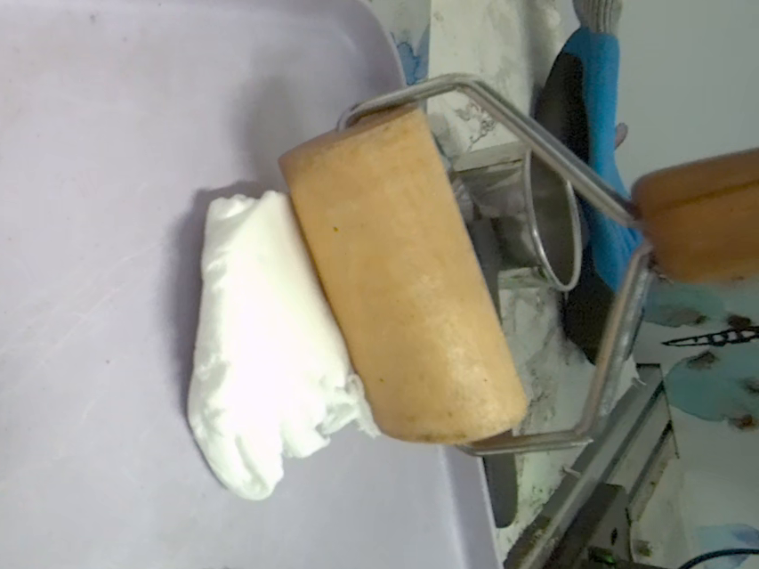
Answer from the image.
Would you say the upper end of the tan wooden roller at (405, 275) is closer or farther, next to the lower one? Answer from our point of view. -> Closer.
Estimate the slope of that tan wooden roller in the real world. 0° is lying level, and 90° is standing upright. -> 2°.
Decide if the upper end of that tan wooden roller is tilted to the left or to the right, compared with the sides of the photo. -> Left.
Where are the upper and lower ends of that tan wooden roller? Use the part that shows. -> (350, 125) and (465, 442)
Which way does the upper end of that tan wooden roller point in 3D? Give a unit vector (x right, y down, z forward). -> (-0.27, -0.91, -0.31)
